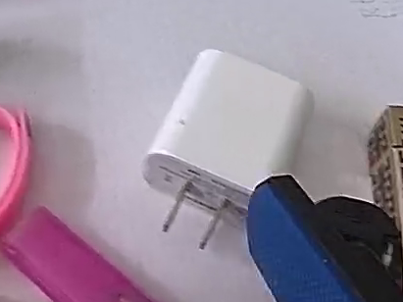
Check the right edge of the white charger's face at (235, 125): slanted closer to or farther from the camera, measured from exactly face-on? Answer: Farther
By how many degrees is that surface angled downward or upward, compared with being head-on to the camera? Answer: 29 deg up
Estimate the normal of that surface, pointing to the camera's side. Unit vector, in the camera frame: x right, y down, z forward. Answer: x=0.16, y=-0.43, z=-0.89
